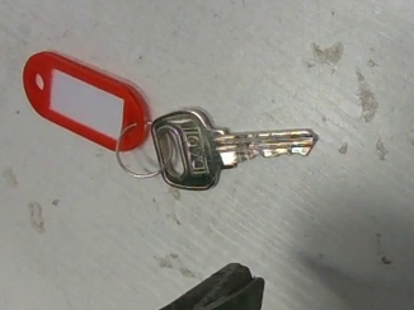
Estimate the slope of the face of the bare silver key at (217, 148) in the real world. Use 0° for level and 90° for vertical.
4 deg
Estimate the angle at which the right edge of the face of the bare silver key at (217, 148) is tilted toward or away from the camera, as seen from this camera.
29 deg toward
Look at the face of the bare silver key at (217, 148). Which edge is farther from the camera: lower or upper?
lower
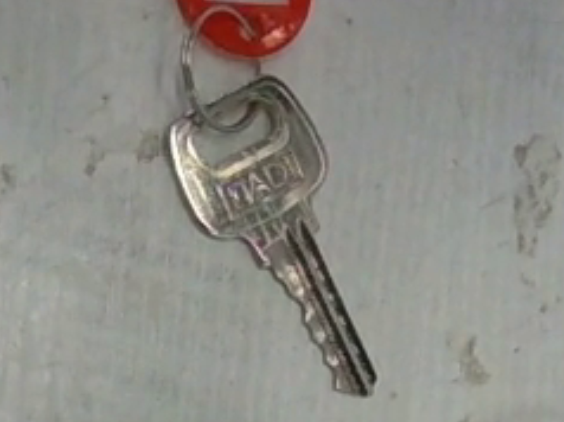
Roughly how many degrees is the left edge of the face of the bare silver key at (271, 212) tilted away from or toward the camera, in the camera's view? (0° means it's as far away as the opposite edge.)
27 deg toward
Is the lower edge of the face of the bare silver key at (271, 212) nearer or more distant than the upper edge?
nearer
